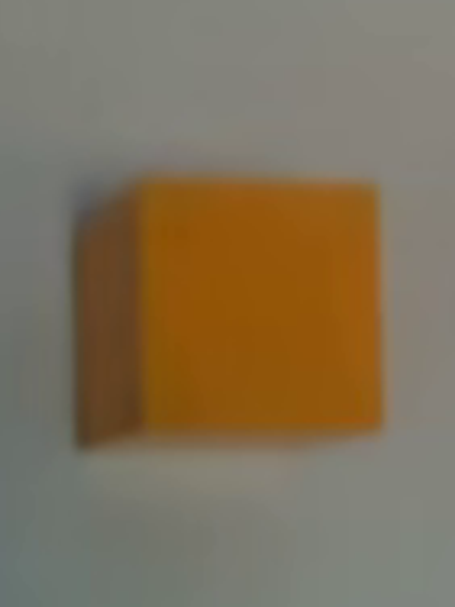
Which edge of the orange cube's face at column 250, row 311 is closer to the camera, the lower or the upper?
the lower edge
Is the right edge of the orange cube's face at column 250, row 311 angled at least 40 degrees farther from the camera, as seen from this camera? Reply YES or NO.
NO
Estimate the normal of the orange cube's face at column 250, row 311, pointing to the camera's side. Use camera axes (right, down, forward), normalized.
(0.31, -0.25, -0.92)
